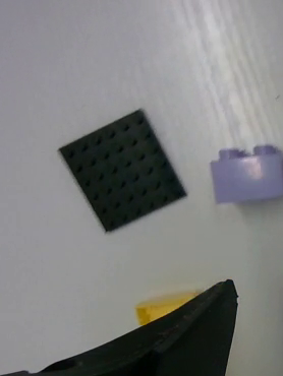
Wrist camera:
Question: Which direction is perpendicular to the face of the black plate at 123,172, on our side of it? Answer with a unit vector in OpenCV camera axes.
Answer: [-0.40, 0.06, -0.91]

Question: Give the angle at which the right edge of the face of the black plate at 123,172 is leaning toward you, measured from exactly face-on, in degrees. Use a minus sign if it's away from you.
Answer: 26

